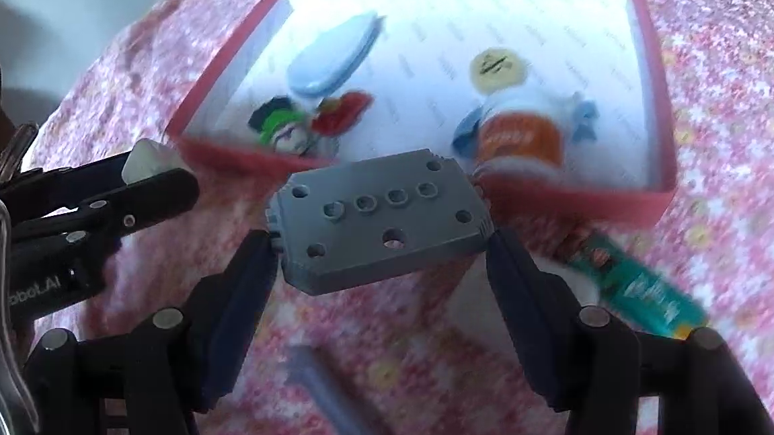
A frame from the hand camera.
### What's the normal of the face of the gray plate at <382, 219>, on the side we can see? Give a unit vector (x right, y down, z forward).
[0.03, -0.57, -0.82]

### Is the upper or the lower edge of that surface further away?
The upper edge.

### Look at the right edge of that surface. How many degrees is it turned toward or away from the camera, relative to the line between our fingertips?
Away from the camera by 1°.

